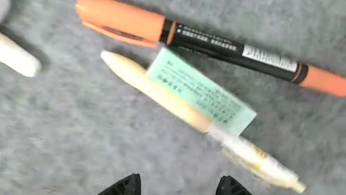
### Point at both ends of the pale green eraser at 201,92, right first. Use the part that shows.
248,124 and 154,59

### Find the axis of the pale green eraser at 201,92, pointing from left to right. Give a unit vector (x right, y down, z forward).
x=0.82, y=0.54, z=0.18

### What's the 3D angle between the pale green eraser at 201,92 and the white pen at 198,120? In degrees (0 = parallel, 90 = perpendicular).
2 degrees.

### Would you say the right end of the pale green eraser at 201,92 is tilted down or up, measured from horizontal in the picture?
Down.

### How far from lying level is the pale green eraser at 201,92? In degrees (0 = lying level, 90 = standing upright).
1 degree.

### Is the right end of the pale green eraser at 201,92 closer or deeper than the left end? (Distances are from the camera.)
Deeper.

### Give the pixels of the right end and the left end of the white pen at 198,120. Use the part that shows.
301,193 and 101,52

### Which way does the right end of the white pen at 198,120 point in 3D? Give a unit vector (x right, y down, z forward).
x=0.80, y=0.57, z=0.18

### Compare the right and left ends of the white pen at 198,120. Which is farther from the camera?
The right end.

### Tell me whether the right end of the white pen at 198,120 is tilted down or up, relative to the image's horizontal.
Down.

